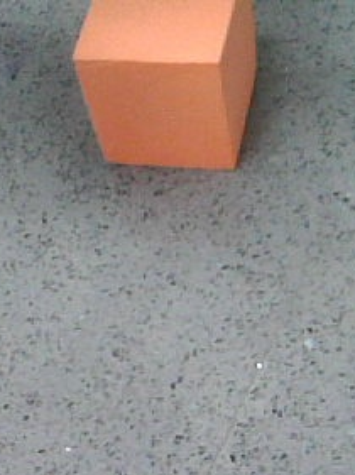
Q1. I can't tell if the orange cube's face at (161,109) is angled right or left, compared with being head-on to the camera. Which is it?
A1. left

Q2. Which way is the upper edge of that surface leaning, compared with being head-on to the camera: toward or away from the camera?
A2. toward

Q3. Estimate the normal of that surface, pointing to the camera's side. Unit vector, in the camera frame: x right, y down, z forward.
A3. (-0.20, 0.82, -0.54)

